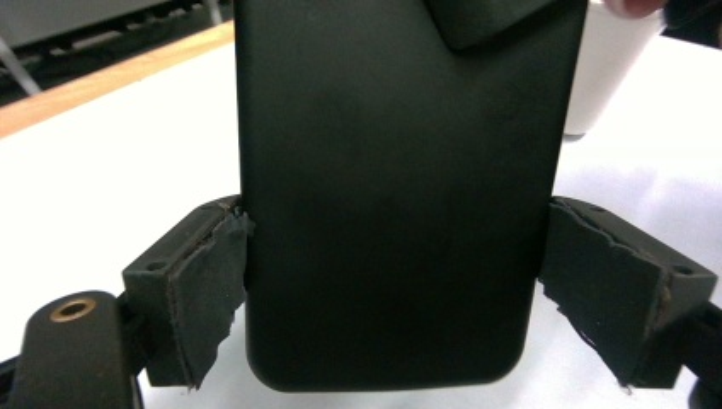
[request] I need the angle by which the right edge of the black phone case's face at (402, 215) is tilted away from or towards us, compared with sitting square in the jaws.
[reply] Away by 3°
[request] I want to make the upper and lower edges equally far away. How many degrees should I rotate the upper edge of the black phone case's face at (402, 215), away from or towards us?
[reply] Turn it away from us by 16°
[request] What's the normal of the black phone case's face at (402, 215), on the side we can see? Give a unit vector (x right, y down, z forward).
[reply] (0.05, 0.25, -0.97)
